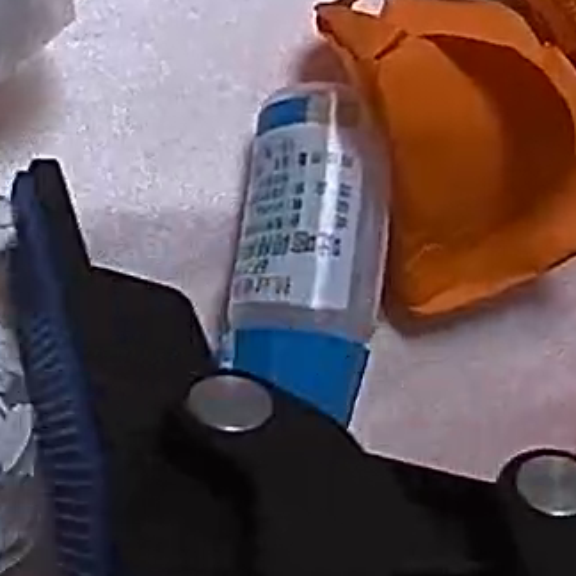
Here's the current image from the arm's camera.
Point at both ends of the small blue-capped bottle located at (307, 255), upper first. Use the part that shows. (316, 86) and (291, 423)
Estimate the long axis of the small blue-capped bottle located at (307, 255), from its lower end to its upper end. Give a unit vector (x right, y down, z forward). (0.06, -0.98, 0.20)
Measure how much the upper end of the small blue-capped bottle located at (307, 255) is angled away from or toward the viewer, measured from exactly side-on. 13° away from the viewer
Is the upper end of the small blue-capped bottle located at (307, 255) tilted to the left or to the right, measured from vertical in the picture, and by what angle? 4° to the right
